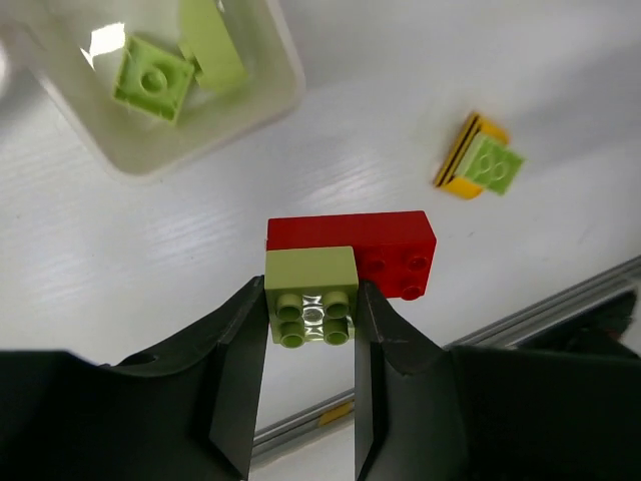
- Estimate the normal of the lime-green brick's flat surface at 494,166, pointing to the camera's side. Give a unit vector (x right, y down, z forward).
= [0.30, 0.42, -0.86]
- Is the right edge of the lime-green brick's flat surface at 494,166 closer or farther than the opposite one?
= Farther.
